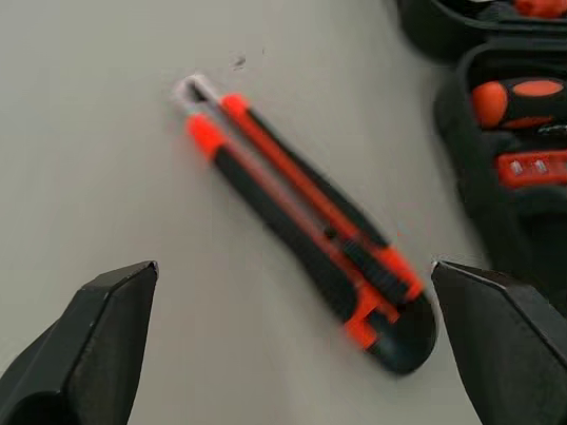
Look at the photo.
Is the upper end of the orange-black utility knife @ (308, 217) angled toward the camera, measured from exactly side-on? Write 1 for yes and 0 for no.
0
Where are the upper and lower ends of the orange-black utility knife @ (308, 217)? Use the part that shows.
(182, 80) and (433, 355)
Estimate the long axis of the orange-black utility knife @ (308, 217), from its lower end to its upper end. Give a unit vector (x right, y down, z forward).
(-0.65, -0.73, 0.21)
